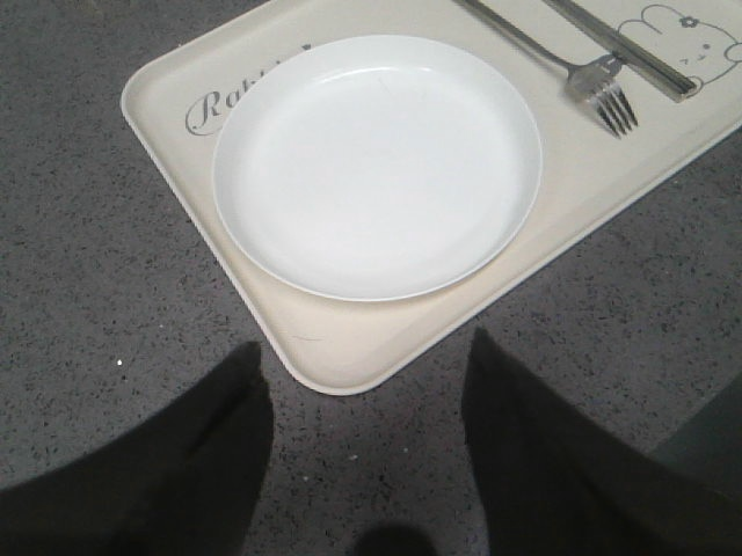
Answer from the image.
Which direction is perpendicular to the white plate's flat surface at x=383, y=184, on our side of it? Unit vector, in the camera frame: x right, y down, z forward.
x=-0.09, y=-0.43, z=-0.90

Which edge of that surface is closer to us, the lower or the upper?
The lower edge

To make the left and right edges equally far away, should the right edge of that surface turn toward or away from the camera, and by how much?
Turn it 5° away from the camera

